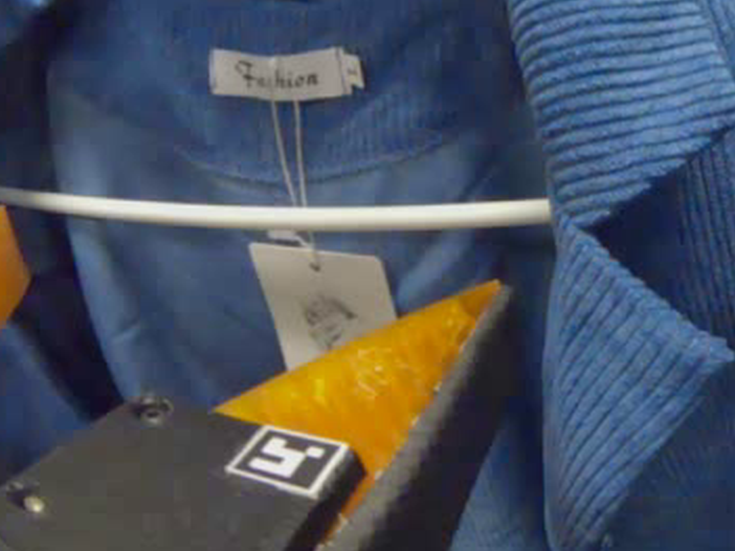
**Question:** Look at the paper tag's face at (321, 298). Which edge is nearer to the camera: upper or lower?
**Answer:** upper

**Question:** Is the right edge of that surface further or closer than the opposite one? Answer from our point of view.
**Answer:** closer

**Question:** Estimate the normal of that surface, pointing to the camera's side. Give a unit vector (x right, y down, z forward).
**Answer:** x=-0.43, y=0.45, z=-0.78

